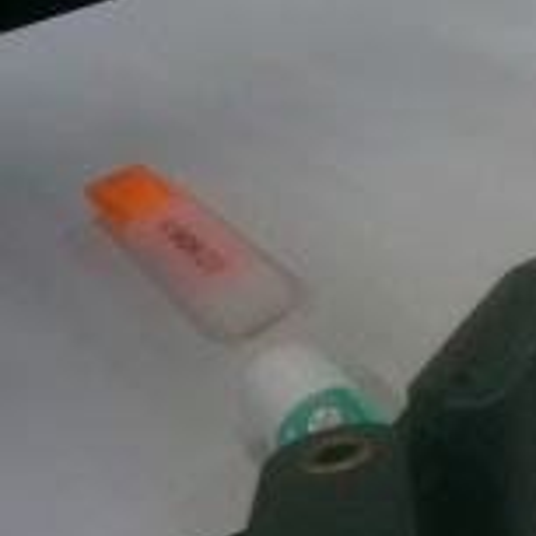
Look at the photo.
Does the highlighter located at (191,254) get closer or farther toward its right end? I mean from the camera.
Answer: Closer
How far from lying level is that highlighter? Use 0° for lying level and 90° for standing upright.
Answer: 2°
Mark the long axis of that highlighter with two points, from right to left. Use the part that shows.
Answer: (267,324) and (105,176)
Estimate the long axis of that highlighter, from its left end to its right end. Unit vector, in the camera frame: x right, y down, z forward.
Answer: x=0.44, y=0.44, z=-0.78
